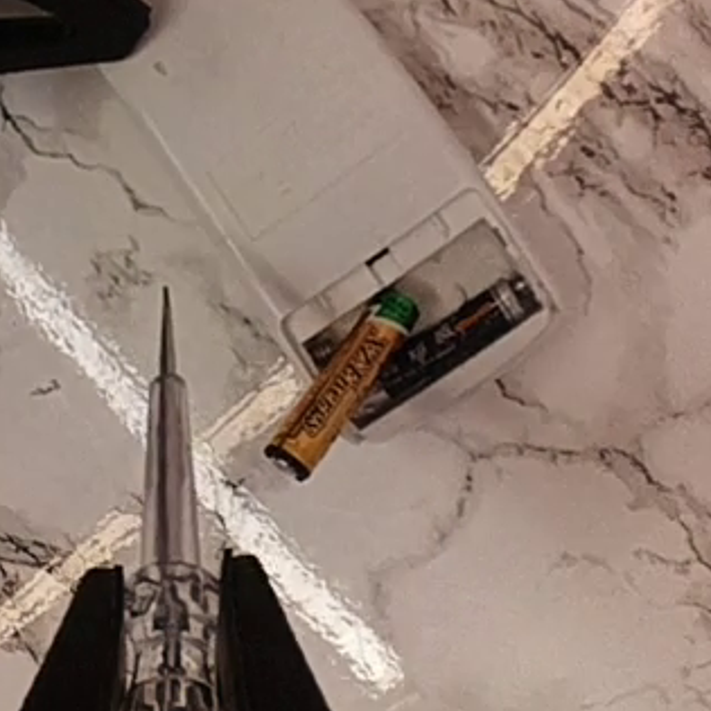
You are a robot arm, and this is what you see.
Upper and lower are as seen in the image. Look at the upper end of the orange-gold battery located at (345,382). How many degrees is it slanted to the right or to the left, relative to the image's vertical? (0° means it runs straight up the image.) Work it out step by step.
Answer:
Ends: upper (406,295); lower (282,467)
Result: 36 degrees right.
